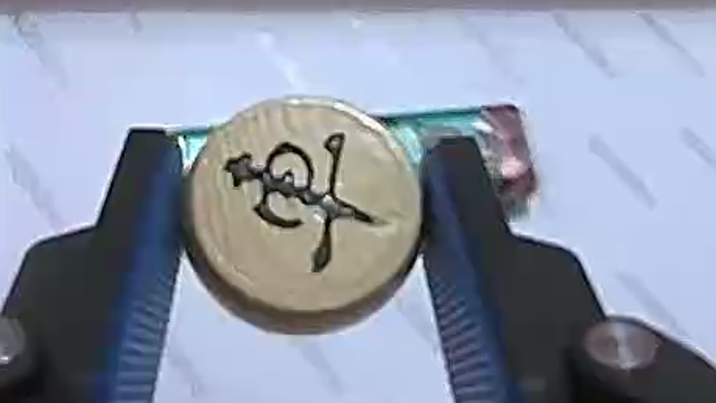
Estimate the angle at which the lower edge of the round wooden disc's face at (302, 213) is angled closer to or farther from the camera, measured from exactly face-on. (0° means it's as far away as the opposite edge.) Closer by 15°
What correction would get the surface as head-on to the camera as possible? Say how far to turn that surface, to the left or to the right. Turn it right by 4°
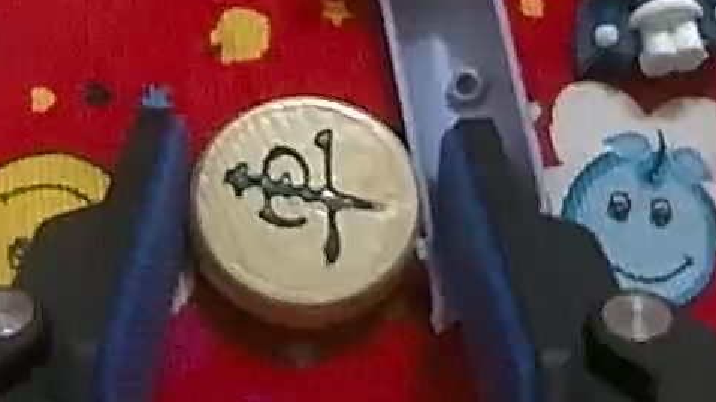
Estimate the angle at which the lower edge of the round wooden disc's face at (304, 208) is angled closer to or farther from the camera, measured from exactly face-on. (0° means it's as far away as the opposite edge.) Closer by 12°
